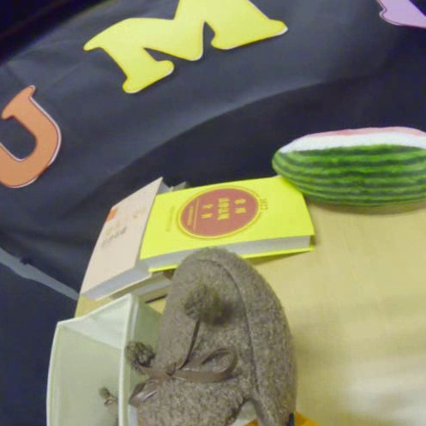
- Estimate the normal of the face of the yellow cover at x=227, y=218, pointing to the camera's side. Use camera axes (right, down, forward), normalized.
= (-0.21, -0.75, -0.62)
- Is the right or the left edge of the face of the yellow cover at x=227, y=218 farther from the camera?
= The left edge
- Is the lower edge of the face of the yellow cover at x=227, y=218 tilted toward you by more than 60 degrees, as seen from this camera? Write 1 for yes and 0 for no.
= 0
